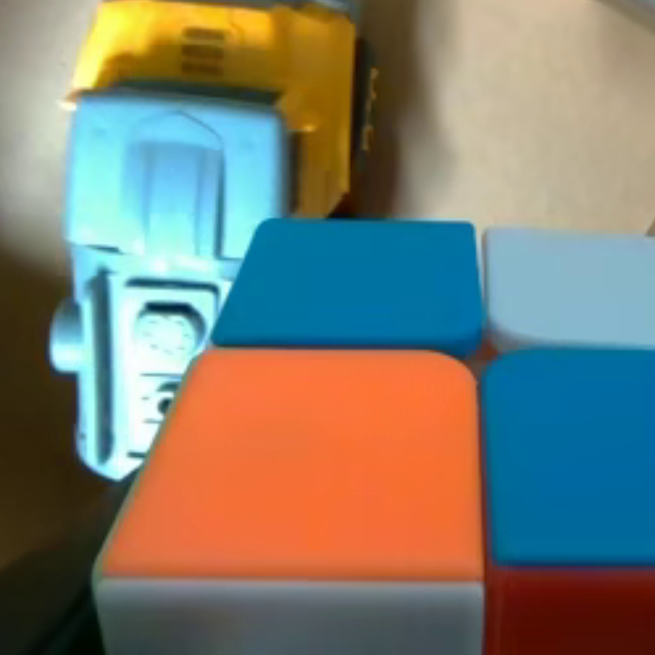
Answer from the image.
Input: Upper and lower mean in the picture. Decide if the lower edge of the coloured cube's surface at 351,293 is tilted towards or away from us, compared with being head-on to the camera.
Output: towards
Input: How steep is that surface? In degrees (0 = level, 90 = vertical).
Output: 78°
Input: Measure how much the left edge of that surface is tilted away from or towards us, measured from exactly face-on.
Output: 3° away
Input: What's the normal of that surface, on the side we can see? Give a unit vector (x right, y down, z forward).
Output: (-0.04, -0.78, -0.62)
